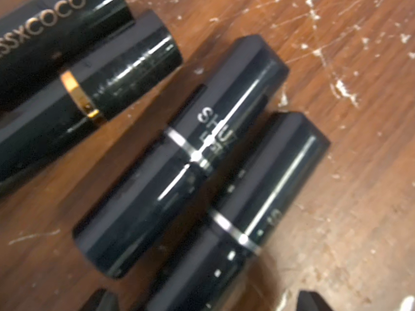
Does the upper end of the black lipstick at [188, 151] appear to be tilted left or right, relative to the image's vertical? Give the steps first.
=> Ends: upper [273, 48]; lower [94, 265]
Result: Right.
